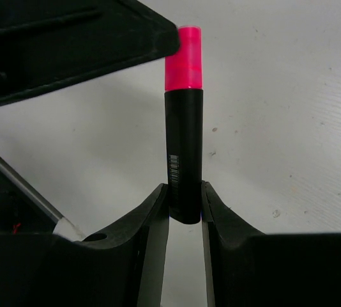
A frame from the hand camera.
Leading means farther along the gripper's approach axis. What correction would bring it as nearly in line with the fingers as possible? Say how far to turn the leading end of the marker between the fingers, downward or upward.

turn it 47° down

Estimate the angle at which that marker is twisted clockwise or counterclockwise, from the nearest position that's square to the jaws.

2° CW

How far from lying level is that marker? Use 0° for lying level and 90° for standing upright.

11°

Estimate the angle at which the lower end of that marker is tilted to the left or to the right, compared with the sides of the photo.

1° left

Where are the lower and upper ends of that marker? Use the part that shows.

(183, 224) and (185, 26)

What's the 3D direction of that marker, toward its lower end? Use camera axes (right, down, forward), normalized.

[0.00, 0.99, 0.12]

